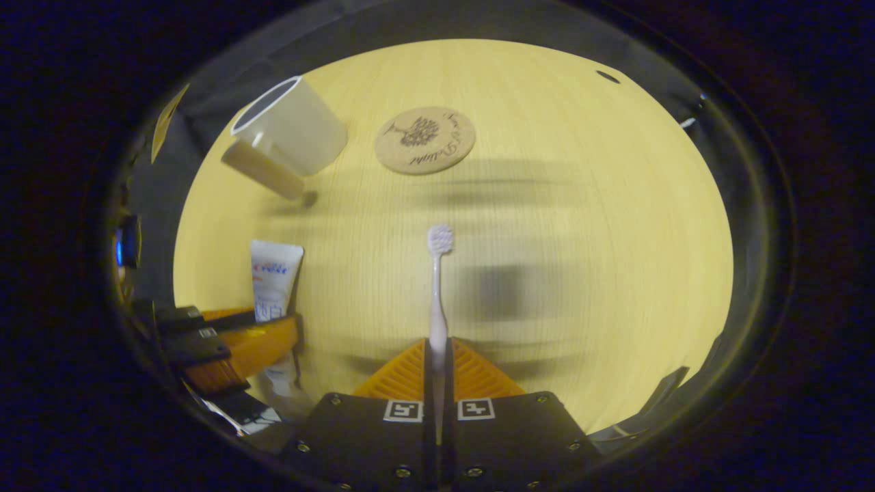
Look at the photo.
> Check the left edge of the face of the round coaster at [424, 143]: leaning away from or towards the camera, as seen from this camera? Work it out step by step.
Normal (right, down, forward): (-0.12, -0.17, -0.98)
Result: Away
